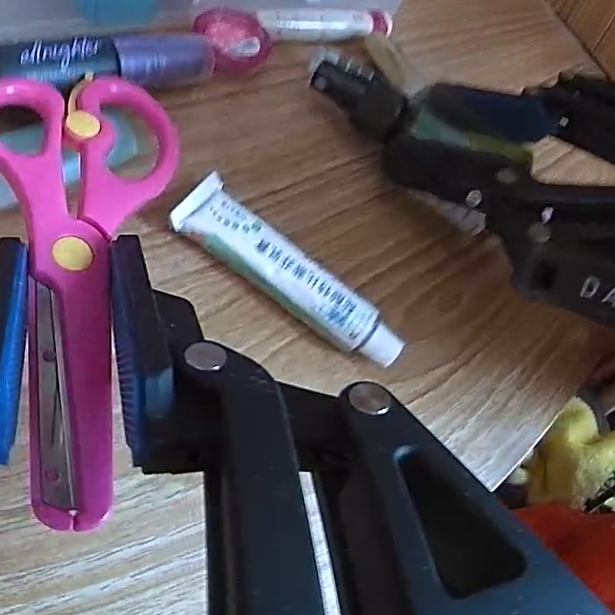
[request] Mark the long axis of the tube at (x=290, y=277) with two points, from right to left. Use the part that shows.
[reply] (x=396, y=358) and (x=183, y=196)
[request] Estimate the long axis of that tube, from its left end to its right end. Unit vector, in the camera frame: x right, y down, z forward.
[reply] x=0.79, y=0.61, z=0.05
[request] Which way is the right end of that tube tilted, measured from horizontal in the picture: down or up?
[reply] down
